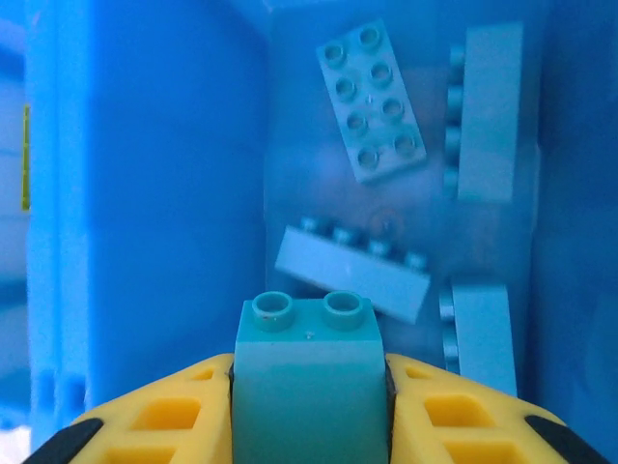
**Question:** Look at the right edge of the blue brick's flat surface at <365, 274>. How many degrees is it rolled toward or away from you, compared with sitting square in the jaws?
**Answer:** Toward by 16°

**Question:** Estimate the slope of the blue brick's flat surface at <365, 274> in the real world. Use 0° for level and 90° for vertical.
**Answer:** 3°

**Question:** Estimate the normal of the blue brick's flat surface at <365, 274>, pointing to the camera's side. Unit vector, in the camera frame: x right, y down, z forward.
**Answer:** (-0.27, 0.01, -0.96)

